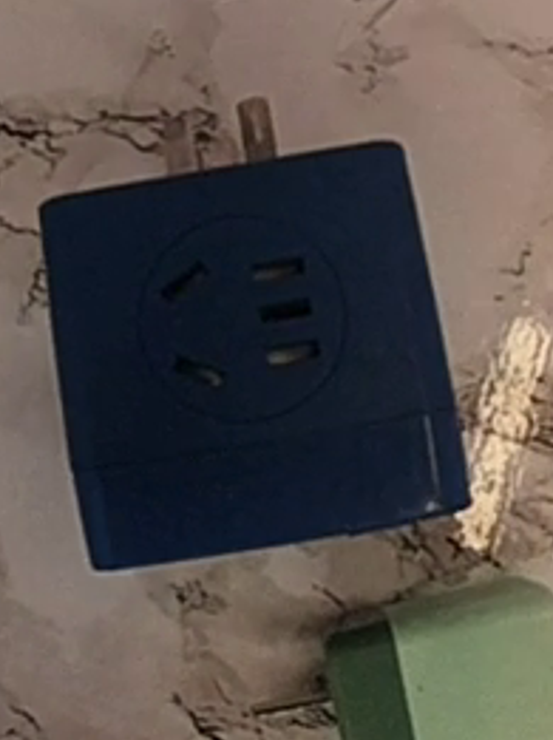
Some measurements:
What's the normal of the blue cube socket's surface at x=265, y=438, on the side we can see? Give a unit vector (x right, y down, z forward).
[-0.05, -0.08, -1.00]
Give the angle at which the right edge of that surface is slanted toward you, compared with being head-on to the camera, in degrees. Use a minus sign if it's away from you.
4
